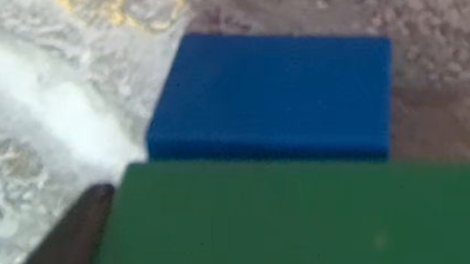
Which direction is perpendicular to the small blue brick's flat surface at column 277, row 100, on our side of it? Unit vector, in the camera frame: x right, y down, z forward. [-0.11, -0.64, -0.76]
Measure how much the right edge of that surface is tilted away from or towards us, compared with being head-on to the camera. 6° towards us.
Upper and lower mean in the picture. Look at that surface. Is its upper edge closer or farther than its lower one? Farther.
